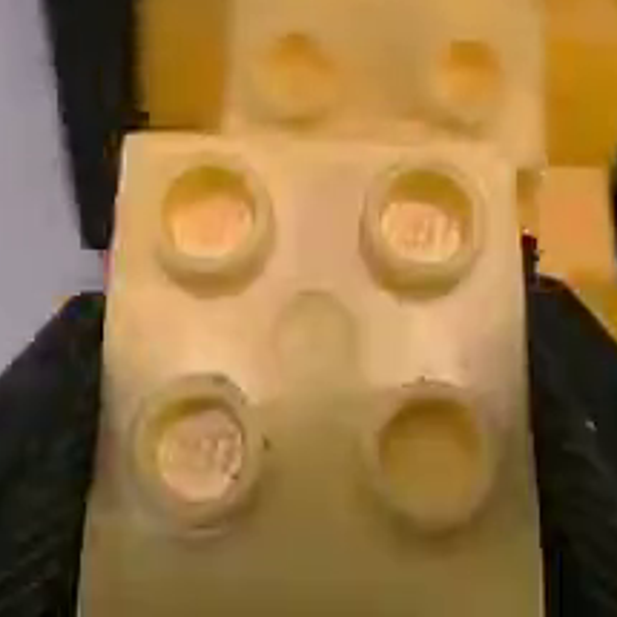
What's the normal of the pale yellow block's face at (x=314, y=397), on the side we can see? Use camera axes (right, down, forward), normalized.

(0.01, -0.17, -0.98)

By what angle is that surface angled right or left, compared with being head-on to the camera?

1° right.

